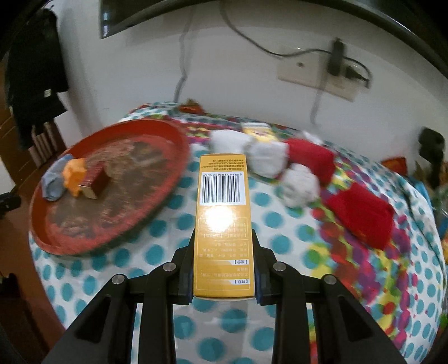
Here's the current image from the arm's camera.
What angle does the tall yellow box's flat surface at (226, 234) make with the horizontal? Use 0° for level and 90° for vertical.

15°.

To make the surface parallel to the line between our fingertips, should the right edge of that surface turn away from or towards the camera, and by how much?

Turn it away from the camera by 3°.

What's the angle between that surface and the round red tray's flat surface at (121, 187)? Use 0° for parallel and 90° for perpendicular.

15°.

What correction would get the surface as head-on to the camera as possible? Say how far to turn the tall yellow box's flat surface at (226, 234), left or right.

Turn it right by 2°.

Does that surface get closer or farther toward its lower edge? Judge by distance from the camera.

Closer.

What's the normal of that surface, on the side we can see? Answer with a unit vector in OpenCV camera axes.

[-0.05, -0.53, -0.85]

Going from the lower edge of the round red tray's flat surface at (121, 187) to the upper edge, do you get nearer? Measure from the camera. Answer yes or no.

No.

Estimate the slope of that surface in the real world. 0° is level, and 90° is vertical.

1°.

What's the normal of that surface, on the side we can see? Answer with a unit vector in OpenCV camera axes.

[0.01, -0.73, -0.69]

